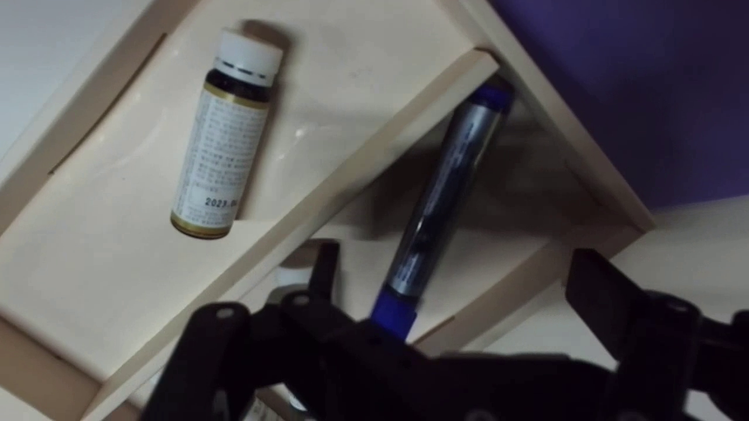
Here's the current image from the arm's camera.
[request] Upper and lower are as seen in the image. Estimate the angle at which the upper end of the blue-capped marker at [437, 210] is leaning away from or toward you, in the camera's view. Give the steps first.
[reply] Ends: upper [493, 83]; lower [384, 331]
Axis, lower to upper (right, down, forward): (0.34, -0.88, -0.33)
Result: Toward by 18 deg
